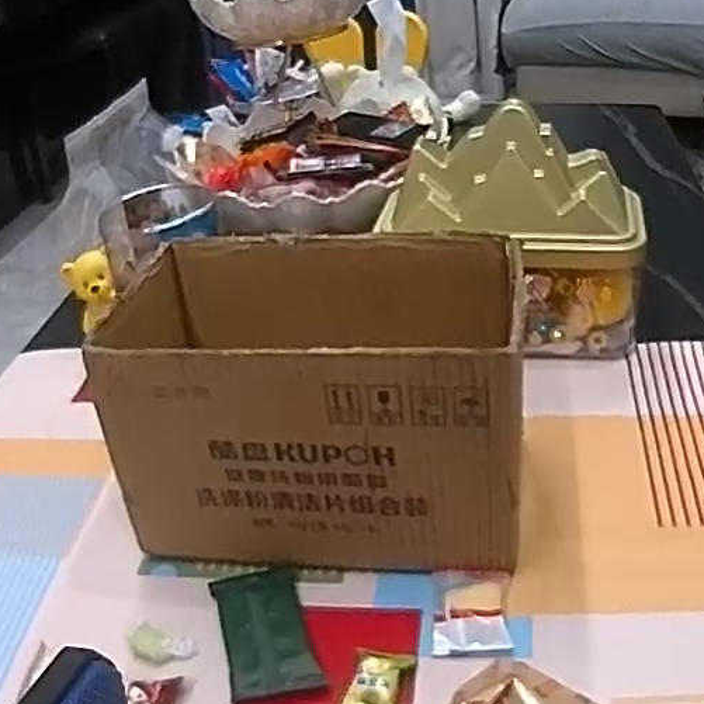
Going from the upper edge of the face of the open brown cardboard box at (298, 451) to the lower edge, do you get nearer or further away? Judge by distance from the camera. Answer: Further away
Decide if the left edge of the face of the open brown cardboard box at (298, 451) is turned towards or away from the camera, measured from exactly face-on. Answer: Away
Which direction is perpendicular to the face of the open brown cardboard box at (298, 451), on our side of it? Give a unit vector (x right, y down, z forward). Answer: x=-0.19, y=0.52, z=-0.83
